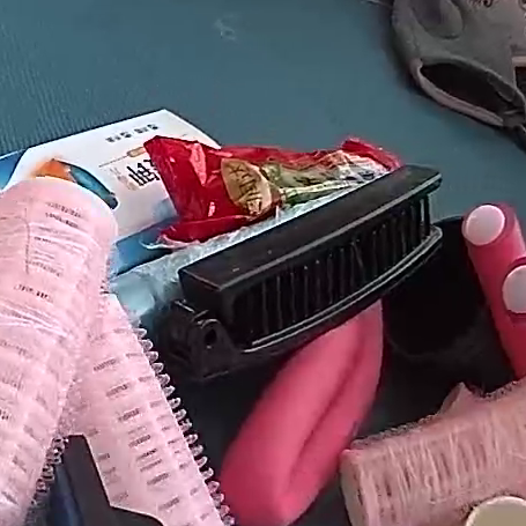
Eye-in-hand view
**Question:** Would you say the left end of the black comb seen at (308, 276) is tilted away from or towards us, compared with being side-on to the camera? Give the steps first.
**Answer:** Ends: left (163, 359); right (448, 189)
Axis, right to left (right, down, forward): [-0.71, 0.37, -0.60]
Result: towards

